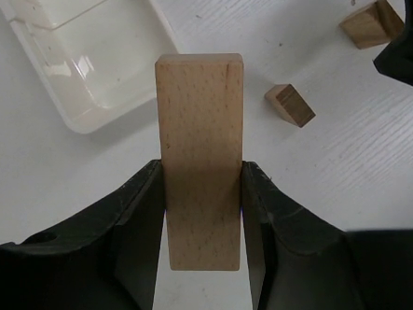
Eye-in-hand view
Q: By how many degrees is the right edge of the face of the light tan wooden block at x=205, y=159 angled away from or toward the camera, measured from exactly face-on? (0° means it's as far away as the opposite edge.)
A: toward the camera by 3°
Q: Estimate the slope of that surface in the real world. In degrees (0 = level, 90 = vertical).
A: 15°
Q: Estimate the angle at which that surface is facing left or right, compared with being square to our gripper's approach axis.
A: left by 1°
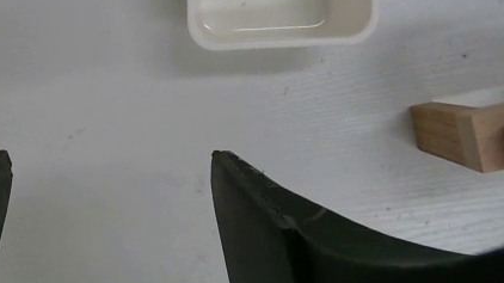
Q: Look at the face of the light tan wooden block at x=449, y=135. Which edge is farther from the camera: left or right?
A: the left edge
